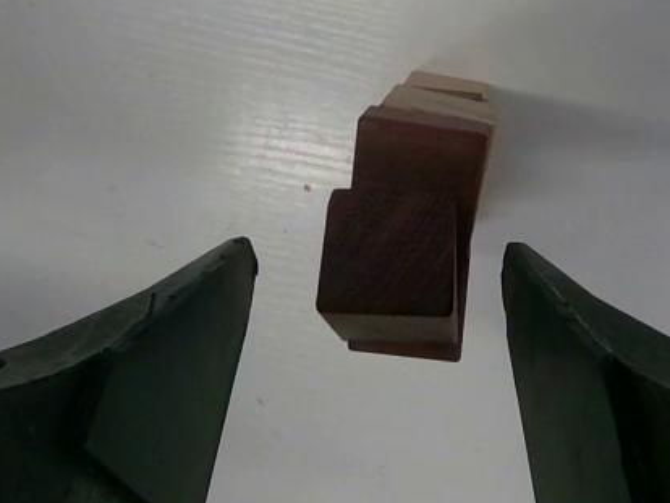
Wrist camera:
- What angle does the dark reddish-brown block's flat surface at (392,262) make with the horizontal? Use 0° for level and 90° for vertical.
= 44°
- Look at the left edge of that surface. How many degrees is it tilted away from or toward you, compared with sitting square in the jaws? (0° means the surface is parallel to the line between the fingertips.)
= away by 3°
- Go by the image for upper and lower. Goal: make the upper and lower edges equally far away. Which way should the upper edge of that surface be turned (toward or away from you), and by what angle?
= turn it toward me by 19°
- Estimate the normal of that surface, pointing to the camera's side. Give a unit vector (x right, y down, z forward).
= (-0.16, -0.34, -0.93)
